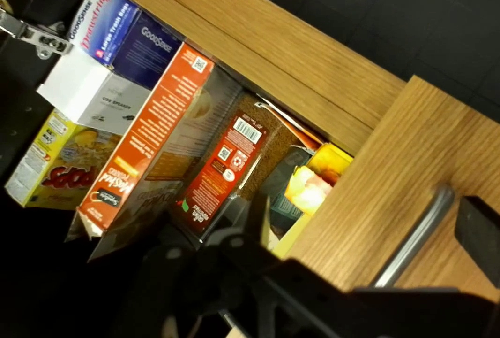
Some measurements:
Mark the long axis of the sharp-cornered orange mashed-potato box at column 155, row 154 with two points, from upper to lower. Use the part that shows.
column 215, row 63 and column 88, row 256
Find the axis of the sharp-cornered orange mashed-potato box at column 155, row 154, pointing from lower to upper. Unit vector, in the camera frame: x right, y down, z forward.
x=0.55, y=-0.83, z=-0.12
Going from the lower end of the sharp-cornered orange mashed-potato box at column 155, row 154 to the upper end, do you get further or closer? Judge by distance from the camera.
closer
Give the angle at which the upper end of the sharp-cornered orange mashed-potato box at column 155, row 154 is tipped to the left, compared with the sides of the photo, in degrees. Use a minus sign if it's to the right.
-33
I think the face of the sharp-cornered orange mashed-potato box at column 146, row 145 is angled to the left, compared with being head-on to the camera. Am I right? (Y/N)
Y
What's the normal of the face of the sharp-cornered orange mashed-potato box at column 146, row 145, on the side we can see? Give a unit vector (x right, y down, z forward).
x=-0.31, y=-0.07, z=-0.95
